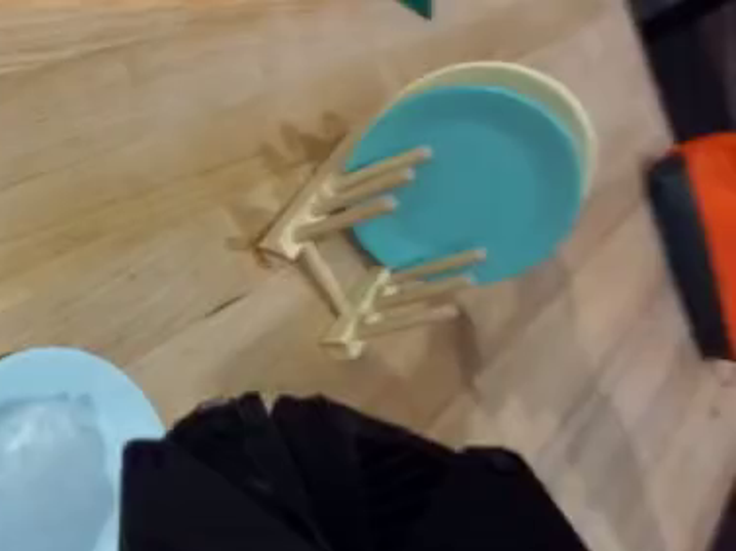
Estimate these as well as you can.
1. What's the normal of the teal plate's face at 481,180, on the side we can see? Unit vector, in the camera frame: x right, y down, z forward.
[-0.23, 0.52, -0.82]
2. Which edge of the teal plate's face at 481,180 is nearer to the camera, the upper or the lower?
upper
